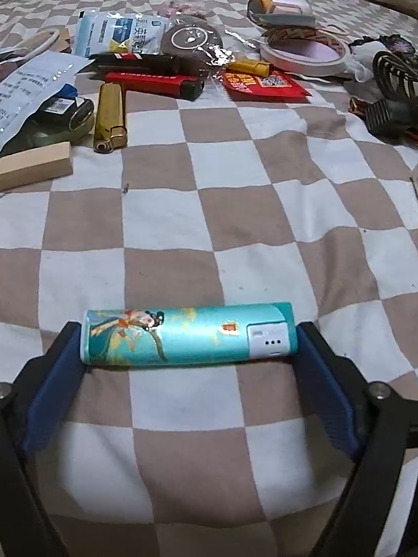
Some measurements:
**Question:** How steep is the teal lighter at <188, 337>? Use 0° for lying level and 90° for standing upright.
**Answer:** 1°

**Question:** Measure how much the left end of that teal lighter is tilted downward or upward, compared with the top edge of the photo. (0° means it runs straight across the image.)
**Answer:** 4° down

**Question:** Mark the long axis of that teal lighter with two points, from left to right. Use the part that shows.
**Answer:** <80, 340> and <295, 326>

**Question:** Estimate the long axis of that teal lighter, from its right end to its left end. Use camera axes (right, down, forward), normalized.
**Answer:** (-0.99, 0.06, -0.11)

